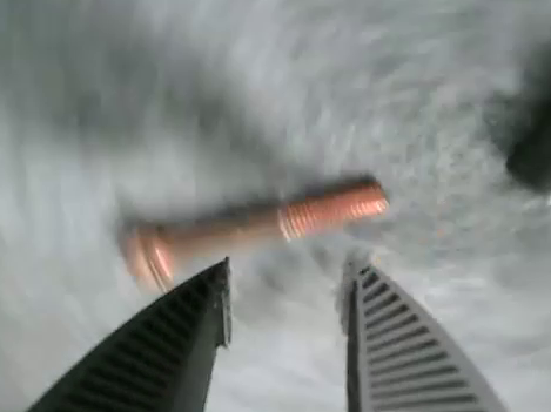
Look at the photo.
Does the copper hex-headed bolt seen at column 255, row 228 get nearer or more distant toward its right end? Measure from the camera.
Nearer
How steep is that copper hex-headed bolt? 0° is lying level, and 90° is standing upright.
1 deg
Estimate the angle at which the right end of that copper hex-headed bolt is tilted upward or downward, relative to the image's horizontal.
Up by 13 deg
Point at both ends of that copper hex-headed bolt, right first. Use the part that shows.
column 386, row 197 and column 124, row 258
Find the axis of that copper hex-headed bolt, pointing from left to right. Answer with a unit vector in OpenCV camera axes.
[0.96, -0.23, -0.14]
